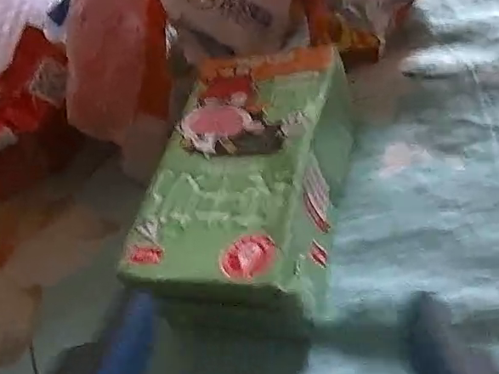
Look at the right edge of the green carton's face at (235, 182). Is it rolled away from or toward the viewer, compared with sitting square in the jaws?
Toward the viewer.
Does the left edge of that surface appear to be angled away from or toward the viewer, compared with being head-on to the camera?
Away from the viewer.
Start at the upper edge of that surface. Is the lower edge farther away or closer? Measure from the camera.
Closer.
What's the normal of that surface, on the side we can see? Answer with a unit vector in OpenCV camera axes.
[-0.35, -0.56, -0.75]
